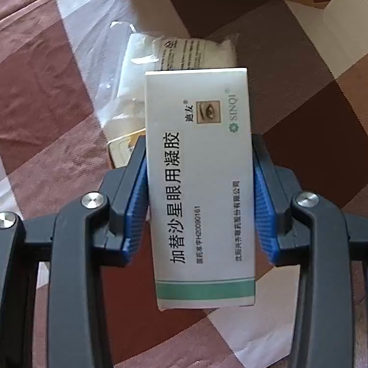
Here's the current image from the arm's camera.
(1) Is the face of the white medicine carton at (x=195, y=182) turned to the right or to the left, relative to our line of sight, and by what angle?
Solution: 1 degree to the left.
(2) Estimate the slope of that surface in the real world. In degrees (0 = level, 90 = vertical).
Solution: 8 degrees.
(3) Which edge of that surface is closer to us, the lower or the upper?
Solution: The upper edge.
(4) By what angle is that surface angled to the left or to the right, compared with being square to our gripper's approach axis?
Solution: 1 degree to the left.
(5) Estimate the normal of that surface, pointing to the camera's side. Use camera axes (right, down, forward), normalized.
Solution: [-0.06, 0.16, -0.98]
